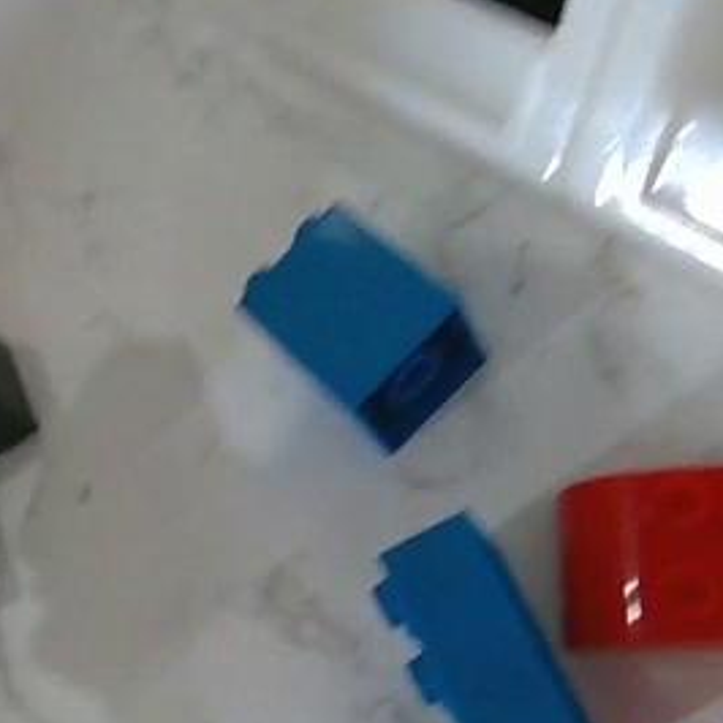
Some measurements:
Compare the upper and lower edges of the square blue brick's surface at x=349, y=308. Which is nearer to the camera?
Lower.

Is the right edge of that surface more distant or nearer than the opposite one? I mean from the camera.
Nearer.

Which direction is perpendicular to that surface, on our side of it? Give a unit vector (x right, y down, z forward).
[-0.29, -0.38, -0.88]

